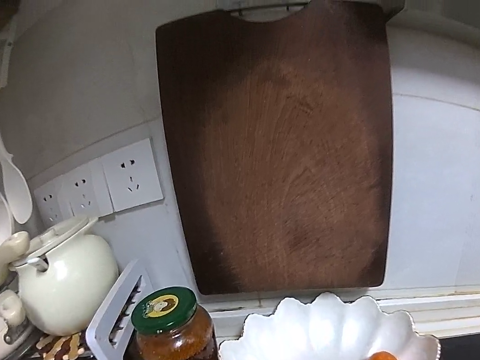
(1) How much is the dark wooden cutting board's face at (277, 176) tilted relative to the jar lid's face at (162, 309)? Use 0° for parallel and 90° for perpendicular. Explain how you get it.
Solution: Normal (right, down, forward): (-0.17, 0.18, -0.97)
Other normal: (-0.15, -0.97, -0.19)
Result: 88 degrees
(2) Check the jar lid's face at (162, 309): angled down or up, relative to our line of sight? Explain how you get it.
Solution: Normal (right, down, forward): (-0.15, -0.97, -0.19)
Result: up
